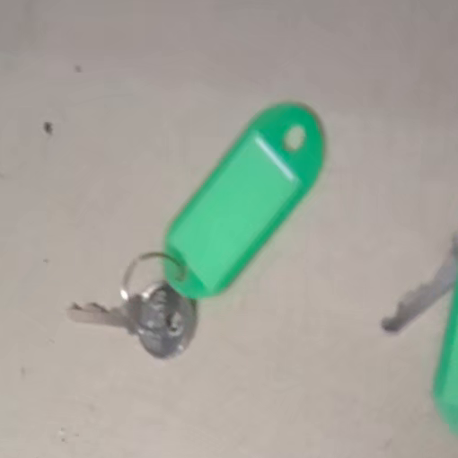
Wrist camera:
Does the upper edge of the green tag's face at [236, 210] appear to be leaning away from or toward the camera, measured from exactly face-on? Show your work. Normal (right, down, forward): (-0.41, -0.32, -0.86)
Result: Away
